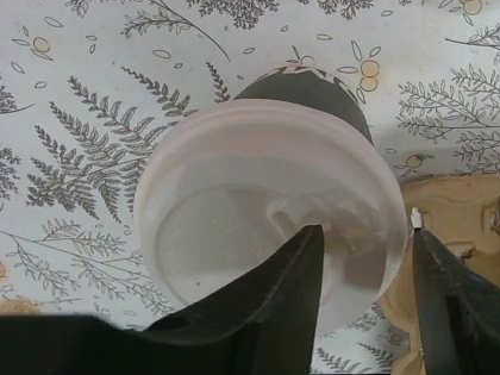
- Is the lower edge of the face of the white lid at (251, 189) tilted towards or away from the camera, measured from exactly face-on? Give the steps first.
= Normal (right, down, forward): x=-0.20, y=0.52, z=-0.83
Result: away
